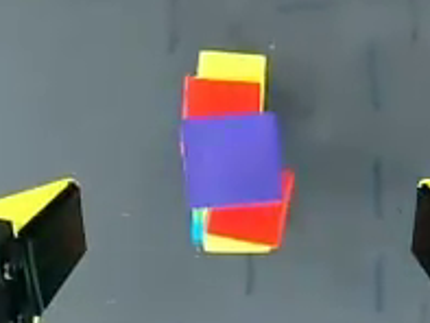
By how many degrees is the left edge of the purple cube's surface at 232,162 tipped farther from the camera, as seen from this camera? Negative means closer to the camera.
0
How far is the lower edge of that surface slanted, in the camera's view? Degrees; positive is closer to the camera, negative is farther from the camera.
-2
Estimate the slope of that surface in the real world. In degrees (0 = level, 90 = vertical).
4 degrees
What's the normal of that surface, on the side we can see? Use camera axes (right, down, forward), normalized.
[-0.03, 0.03, -1.00]
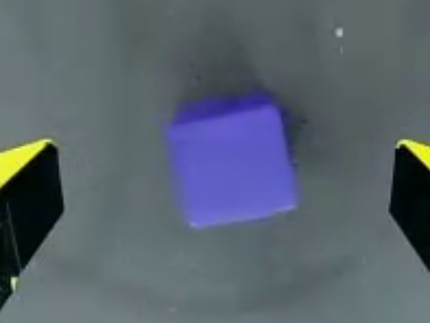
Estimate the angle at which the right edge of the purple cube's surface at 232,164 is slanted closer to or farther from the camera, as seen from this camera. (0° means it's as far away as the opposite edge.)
0 degrees
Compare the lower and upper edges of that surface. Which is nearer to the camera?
The upper edge
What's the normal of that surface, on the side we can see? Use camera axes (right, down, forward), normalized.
[-0.04, 0.29, -0.96]
